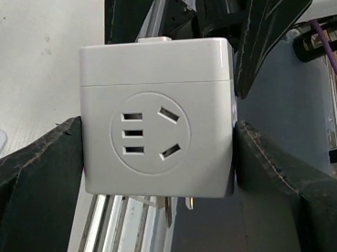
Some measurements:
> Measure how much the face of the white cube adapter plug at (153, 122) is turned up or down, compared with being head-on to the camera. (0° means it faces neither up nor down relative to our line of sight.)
7 deg down
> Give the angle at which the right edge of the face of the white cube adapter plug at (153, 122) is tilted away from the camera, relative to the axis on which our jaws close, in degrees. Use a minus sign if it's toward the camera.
-11
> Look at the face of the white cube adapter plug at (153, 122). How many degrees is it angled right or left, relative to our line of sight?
15 deg left
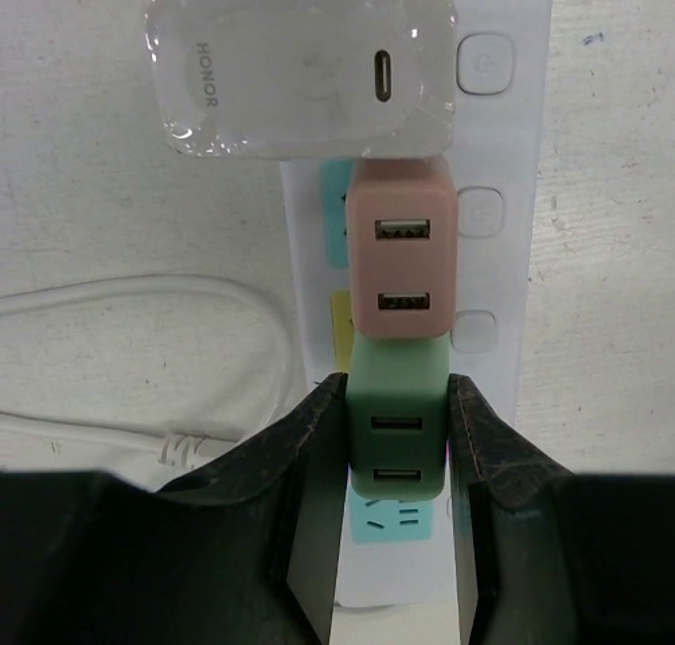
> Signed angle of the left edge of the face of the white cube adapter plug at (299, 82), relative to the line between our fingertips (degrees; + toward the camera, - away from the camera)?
1
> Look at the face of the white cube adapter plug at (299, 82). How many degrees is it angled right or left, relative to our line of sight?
11 deg left
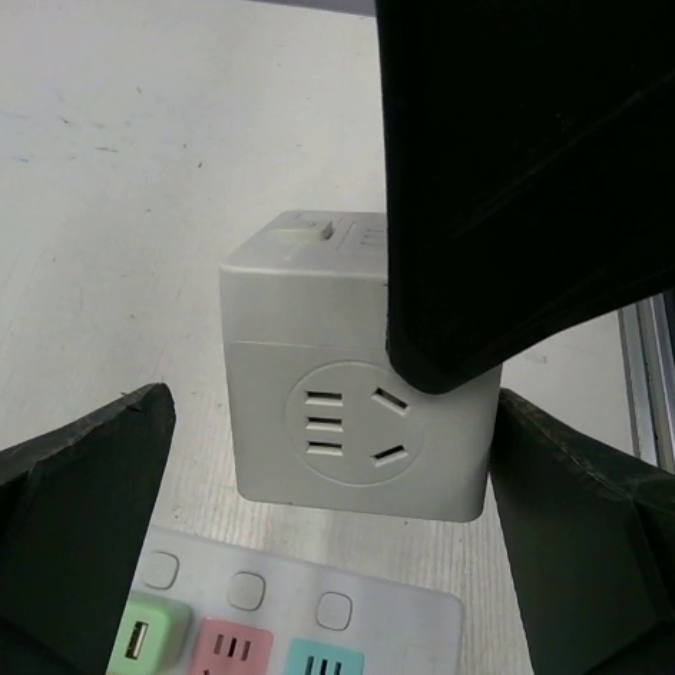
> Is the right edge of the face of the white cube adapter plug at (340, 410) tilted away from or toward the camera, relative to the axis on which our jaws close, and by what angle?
7 deg toward the camera
